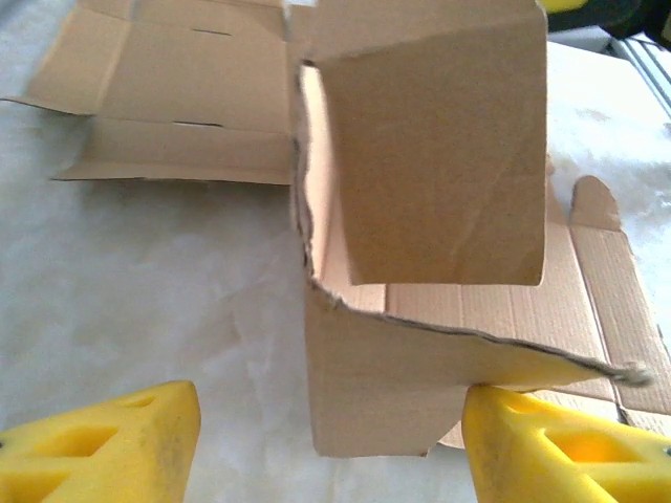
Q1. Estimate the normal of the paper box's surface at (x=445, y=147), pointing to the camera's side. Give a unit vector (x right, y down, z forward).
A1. [-0.26, 0.34, -0.90]

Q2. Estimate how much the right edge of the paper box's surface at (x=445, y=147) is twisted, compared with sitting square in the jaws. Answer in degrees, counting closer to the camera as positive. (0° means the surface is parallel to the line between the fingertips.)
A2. 16

